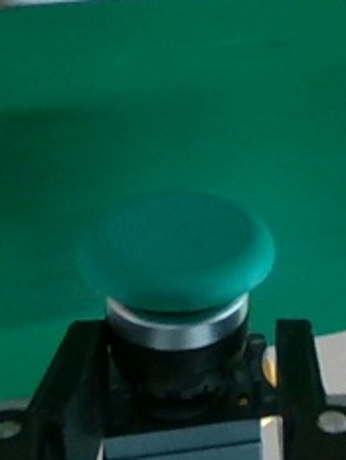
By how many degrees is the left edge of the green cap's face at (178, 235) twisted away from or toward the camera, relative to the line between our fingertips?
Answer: 1 degree toward the camera
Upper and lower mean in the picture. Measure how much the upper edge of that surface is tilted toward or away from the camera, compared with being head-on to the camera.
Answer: 55 degrees away from the camera
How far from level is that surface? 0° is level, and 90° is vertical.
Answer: 84 degrees
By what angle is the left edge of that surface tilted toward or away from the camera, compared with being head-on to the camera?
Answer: 4 degrees away from the camera
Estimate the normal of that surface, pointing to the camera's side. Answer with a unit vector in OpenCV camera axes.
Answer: (-0.04, -0.82, -0.57)
